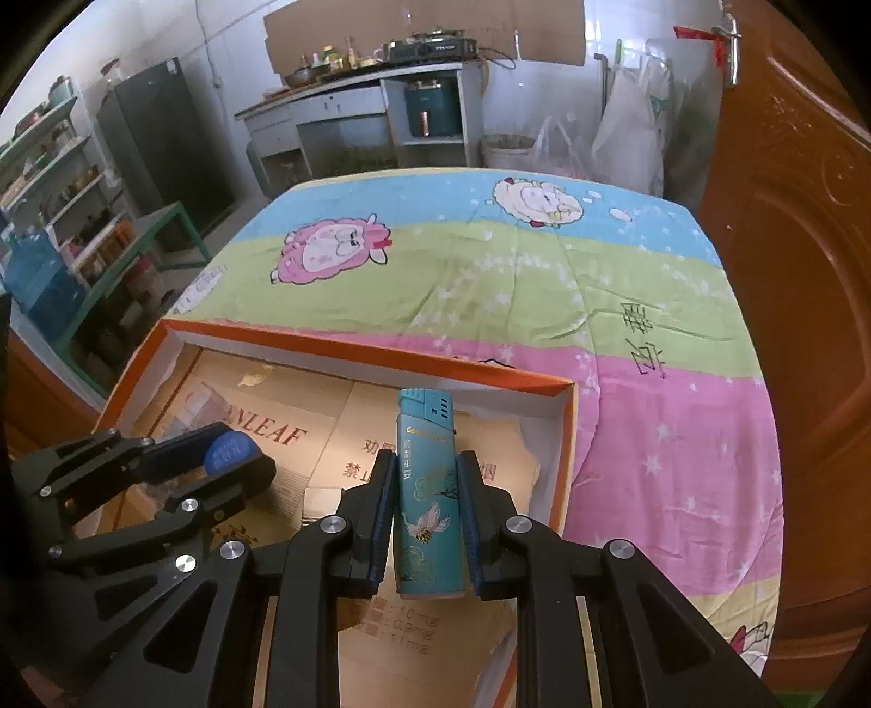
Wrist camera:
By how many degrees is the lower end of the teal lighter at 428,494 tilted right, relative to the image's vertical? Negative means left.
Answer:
3
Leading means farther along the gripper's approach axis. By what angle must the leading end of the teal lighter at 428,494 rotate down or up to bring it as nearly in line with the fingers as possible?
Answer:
Turn it 39 deg down
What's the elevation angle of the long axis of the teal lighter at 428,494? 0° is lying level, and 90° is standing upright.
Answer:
0 deg
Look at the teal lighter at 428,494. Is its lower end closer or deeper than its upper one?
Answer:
Closer
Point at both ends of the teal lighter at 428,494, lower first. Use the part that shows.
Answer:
433,598 and 423,388
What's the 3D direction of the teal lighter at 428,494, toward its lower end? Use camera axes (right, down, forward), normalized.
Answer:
(0.05, 0.77, -0.63)
